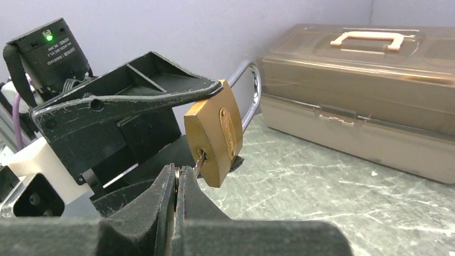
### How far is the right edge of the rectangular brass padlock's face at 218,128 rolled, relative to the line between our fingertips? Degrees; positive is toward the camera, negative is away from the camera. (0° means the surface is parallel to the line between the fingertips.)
-51

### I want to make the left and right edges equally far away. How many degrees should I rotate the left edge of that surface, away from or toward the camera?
Turn it 56° away from the camera

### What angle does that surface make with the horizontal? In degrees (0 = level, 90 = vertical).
79°

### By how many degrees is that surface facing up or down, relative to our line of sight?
6° up

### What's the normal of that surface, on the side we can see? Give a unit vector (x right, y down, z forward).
[0.85, -0.06, -0.53]

